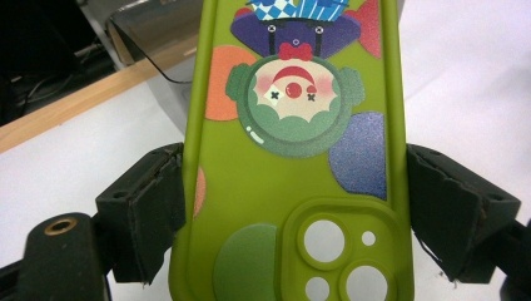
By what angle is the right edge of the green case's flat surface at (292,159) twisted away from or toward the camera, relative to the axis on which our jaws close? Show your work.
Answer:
Normal (right, down, forward): (-0.04, -0.20, -0.98)
Line between the fingertips: (1.00, 0.00, 0.00)
Result: 2 deg toward
